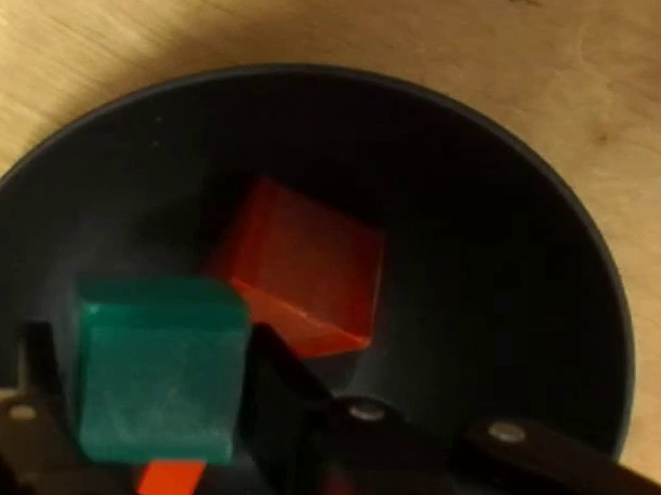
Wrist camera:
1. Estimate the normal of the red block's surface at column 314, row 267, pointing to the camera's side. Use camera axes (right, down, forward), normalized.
(0.59, -0.55, -0.58)
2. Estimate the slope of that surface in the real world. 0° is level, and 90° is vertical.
57 deg
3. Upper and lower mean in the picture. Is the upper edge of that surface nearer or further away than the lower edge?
Further away
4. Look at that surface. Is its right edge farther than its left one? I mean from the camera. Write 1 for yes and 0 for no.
1
